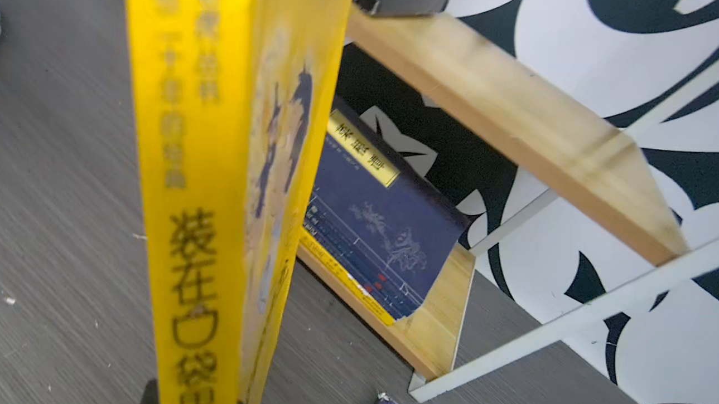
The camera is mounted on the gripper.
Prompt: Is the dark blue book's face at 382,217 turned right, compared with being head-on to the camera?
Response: Yes.

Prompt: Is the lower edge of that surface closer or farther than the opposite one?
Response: Closer.

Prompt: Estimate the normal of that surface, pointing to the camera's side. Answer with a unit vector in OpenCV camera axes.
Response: x=0.54, y=-0.54, z=-0.65

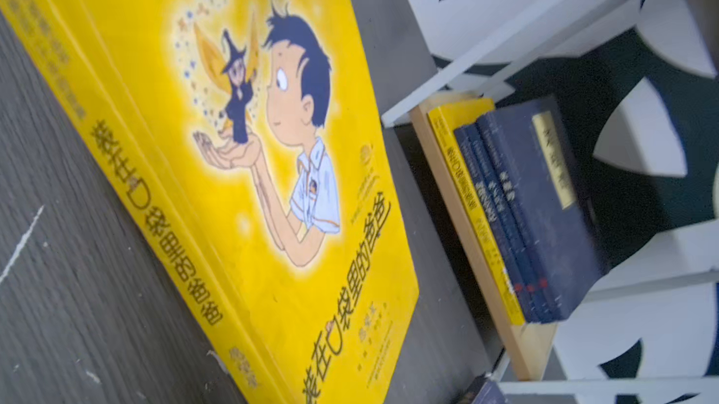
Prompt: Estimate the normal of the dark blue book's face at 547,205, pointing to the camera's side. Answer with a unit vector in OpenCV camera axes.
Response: x=0.71, y=-0.31, z=-0.63

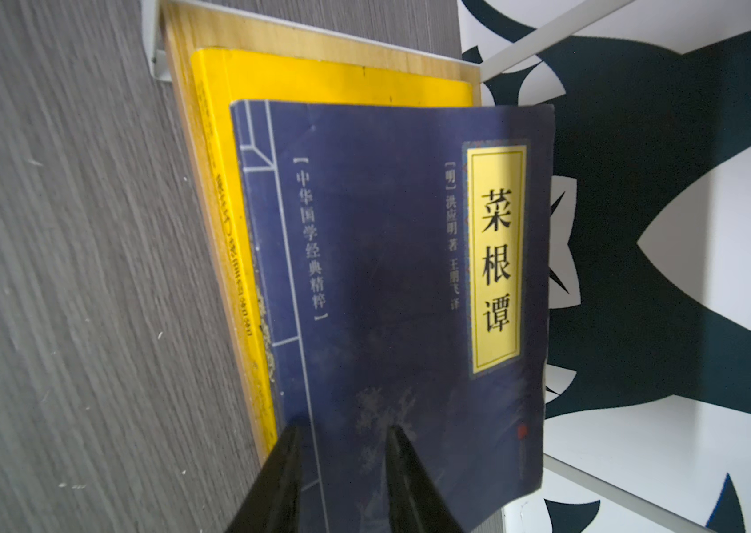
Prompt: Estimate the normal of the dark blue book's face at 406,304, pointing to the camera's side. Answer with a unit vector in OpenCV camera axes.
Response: x=0.51, y=0.11, z=-0.85

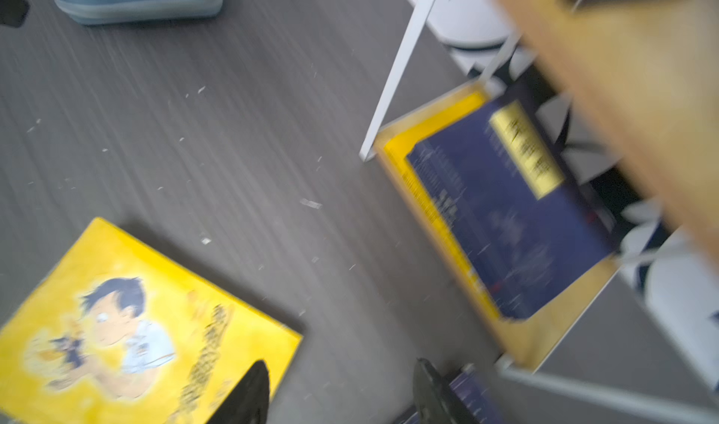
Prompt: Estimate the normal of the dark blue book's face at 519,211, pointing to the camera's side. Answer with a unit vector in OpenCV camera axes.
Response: x=0.13, y=-0.25, z=-0.96

